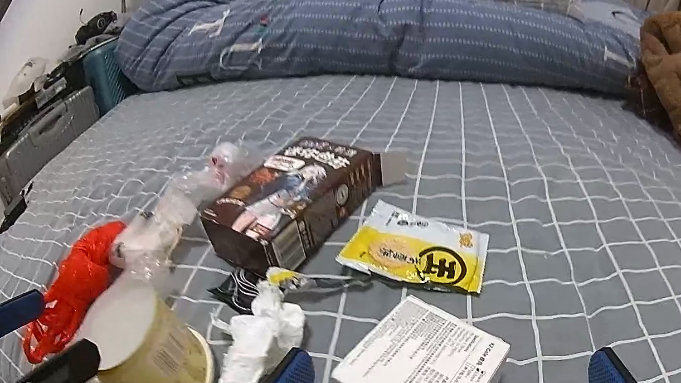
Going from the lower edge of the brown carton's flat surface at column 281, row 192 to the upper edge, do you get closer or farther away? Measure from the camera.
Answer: farther away
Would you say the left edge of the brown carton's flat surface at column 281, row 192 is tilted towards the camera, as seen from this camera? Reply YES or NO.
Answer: NO
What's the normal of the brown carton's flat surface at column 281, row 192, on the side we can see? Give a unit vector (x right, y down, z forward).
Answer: [-0.09, -0.83, -0.55]
